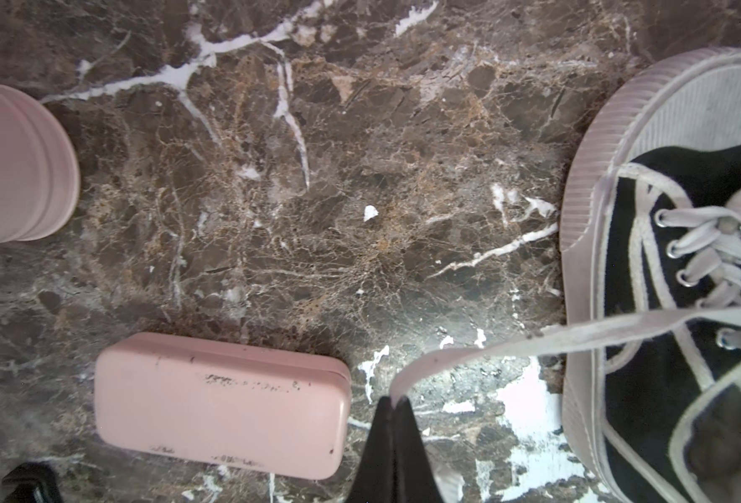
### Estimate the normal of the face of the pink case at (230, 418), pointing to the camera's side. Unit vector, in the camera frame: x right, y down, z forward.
(-0.08, 0.15, -0.98)

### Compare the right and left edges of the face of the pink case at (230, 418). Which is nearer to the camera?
The right edge.

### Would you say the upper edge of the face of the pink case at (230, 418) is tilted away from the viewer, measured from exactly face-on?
No.

